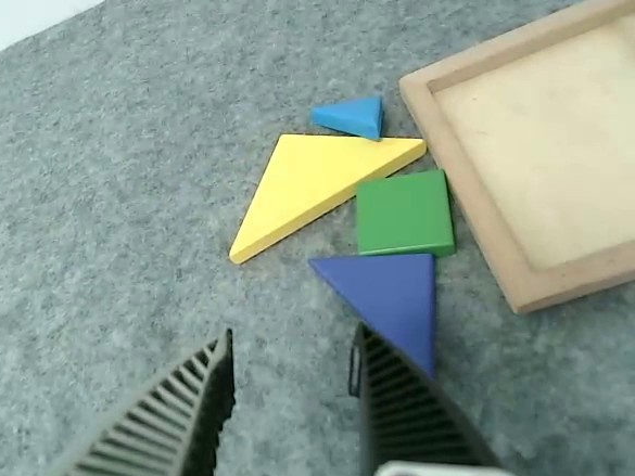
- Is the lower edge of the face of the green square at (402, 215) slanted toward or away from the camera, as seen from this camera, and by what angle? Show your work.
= Normal (right, down, forward): [-0.27, -0.51, -0.81]
Result: toward by 34°
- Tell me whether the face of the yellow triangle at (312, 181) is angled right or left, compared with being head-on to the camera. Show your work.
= Normal (right, down, forward): [-0.26, -0.53, -0.81]
Result: left
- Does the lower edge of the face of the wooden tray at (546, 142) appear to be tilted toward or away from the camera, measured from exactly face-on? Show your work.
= Normal (right, down, forward): [-0.27, -0.47, -0.84]
Result: toward
